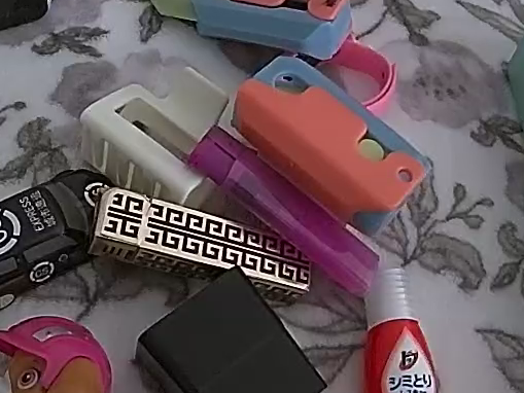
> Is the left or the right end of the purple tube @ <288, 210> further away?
the right end
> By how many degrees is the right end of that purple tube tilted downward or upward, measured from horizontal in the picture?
downward by 39 degrees
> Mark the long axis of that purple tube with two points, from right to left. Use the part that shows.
<374, 282> and <200, 140>
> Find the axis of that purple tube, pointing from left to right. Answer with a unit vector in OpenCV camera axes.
x=0.78, y=0.61, z=0.16
